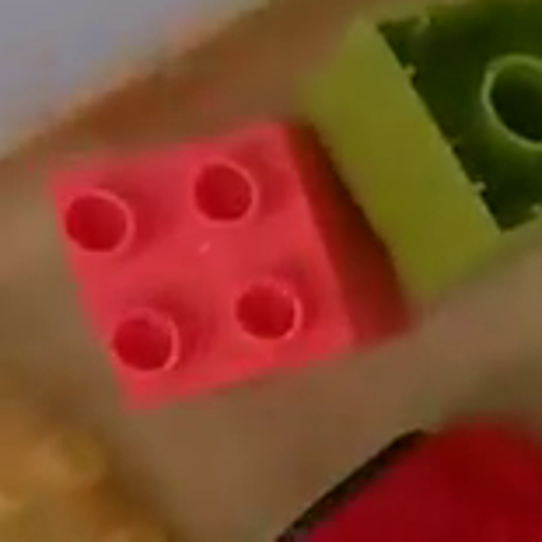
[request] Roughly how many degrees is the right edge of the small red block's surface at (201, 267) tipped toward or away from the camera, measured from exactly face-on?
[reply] Toward by 29°
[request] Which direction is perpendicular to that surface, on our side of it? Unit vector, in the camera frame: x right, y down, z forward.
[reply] x=-0.45, y=0.07, z=-0.89
